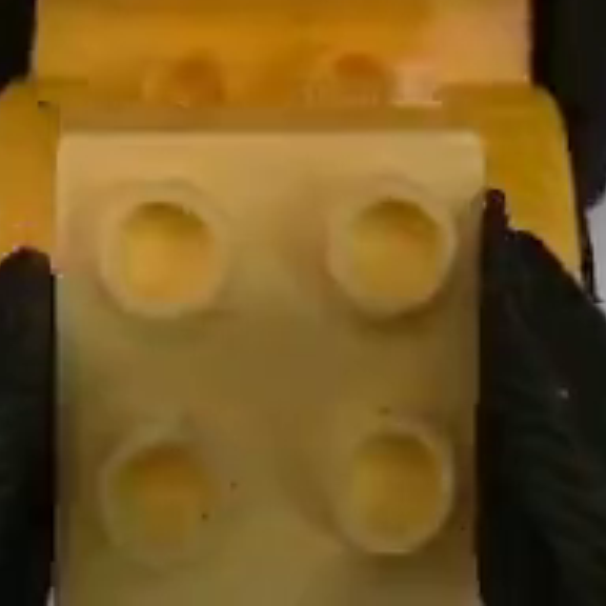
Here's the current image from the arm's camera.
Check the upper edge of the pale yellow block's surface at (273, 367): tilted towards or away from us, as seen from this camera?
towards
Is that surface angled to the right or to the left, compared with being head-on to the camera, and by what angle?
right by 1 degree
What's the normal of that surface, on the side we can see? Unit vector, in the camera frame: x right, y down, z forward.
x=0.04, y=0.17, z=-0.98
